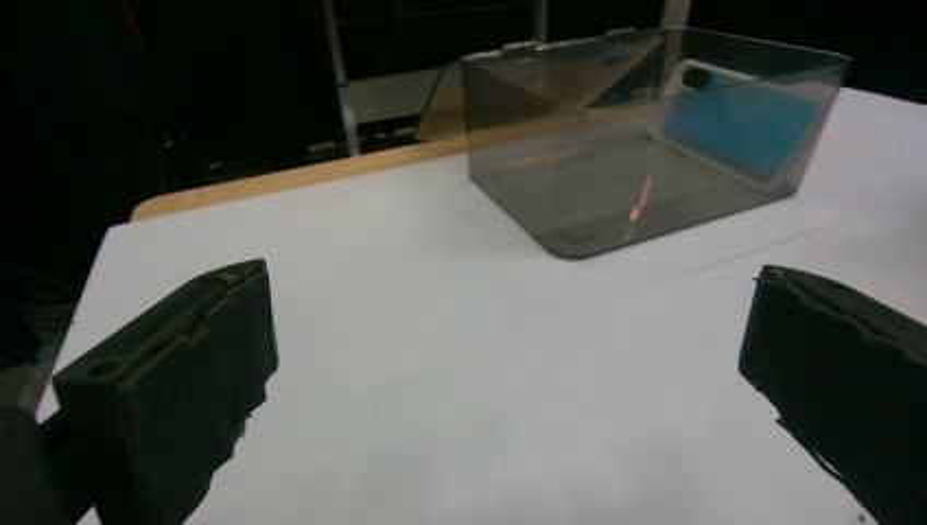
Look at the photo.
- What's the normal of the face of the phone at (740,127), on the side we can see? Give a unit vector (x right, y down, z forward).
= (0.38, 0.52, -0.76)
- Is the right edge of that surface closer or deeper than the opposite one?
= Deeper.
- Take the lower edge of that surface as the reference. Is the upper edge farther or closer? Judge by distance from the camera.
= Closer.
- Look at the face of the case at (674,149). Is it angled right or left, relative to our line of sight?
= Right.
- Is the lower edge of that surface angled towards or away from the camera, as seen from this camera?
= Away.
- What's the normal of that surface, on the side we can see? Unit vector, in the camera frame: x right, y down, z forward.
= (0.37, 0.53, -0.77)
